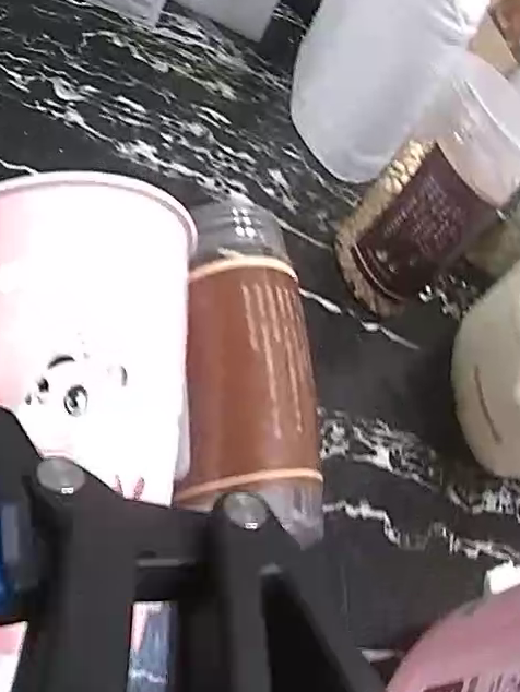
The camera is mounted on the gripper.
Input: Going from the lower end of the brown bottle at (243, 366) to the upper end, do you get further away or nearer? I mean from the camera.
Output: Further away
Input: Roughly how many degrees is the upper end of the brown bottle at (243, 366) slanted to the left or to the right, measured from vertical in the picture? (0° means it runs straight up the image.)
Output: 0 deg
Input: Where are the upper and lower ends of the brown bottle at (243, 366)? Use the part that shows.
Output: (233, 195) and (232, 537)
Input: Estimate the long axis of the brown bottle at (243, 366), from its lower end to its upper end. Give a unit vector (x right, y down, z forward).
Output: x=-0.07, y=-0.88, z=0.48
